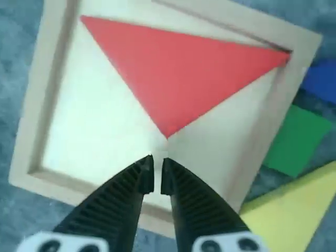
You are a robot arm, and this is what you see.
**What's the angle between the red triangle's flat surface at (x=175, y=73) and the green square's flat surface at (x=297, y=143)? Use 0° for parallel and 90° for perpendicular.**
3°

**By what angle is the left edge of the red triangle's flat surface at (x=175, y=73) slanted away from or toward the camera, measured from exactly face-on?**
0°

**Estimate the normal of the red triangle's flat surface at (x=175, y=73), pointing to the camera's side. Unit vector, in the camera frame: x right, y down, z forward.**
x=-0.03, y=0.25, z=-0.97

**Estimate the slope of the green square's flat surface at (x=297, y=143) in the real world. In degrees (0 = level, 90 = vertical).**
1°

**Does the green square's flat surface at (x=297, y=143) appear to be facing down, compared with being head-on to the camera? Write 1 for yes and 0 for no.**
1

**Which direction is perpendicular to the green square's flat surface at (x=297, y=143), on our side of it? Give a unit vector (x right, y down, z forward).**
x=-0.04, y=0.29, z=-0.96

